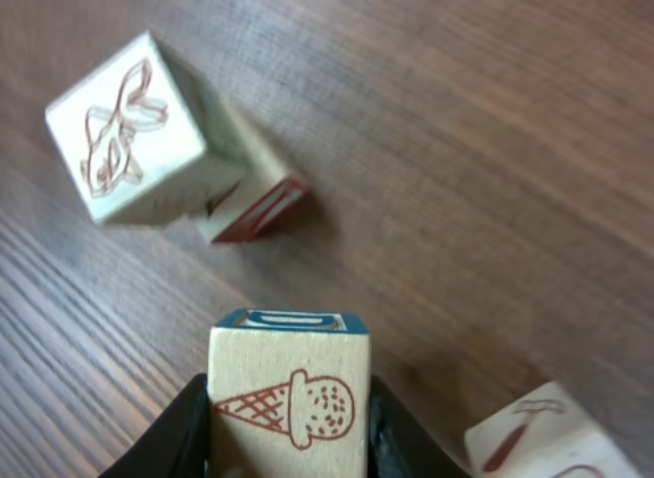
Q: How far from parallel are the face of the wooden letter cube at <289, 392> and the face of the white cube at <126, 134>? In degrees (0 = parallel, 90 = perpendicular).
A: 11°
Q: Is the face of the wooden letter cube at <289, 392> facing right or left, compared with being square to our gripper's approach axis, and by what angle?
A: left by 5°
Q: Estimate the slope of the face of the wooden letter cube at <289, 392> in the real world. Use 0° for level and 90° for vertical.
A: 11°
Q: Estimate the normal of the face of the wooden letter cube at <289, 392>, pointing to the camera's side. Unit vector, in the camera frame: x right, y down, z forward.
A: x=0.00, y=-0.06, z=-1.00
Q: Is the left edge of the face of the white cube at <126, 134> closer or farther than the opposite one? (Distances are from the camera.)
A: farther
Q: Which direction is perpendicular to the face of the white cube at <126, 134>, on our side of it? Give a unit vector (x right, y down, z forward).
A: x=-0.17, y=0.03, z=-0.99
